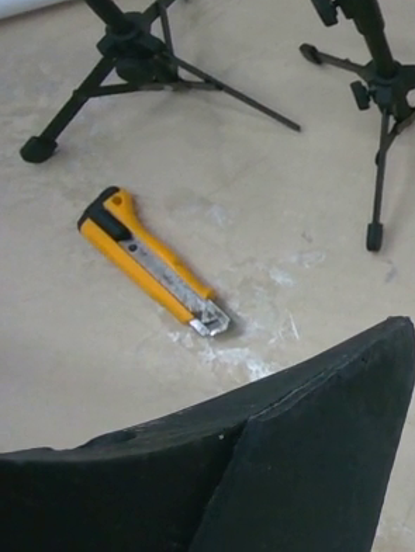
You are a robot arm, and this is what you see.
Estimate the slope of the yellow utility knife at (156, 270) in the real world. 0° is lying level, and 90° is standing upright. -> 4 deg
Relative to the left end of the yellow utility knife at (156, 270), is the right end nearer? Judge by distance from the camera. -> yes
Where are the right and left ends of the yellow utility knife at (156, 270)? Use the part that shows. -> (223, 332) and (82, 202)
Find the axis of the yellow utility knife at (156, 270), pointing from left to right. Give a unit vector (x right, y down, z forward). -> [0.60, 0.65, -0.47]
